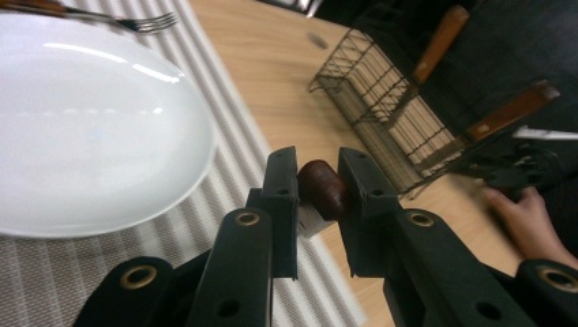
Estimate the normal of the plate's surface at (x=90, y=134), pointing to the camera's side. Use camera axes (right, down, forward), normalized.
(0.50, -0.55, -0.67)

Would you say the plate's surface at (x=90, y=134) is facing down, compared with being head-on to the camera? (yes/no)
no

